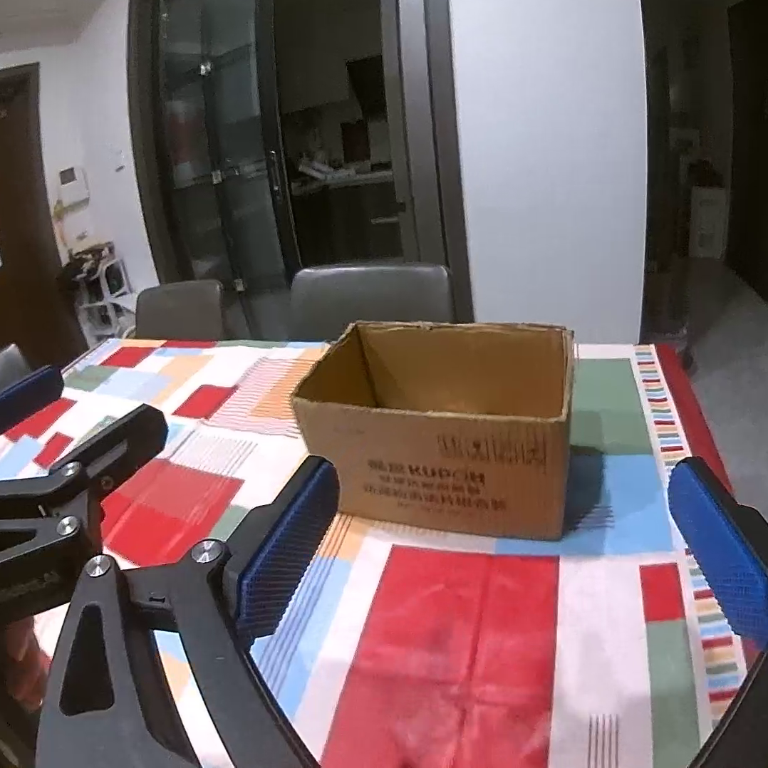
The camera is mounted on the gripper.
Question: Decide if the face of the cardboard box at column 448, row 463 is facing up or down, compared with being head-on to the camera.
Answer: Down

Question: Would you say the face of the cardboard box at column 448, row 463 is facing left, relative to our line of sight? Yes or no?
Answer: Yes

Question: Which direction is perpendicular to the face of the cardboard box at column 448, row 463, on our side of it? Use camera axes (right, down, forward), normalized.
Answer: [-0.38, 0.57, -0.73]

